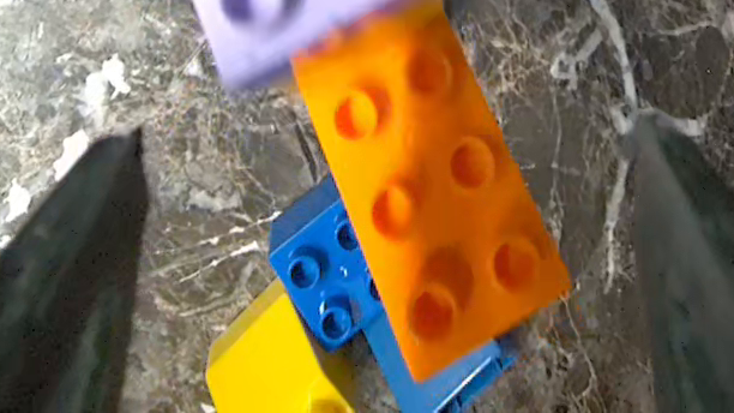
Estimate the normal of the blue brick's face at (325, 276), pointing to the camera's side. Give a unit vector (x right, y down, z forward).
[0.07, 0.30, -0.95]
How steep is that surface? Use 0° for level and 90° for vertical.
8 degrees
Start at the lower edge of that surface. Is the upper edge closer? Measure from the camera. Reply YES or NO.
YES
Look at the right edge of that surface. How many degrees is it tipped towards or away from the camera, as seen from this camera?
away from the camera by 2 degrees
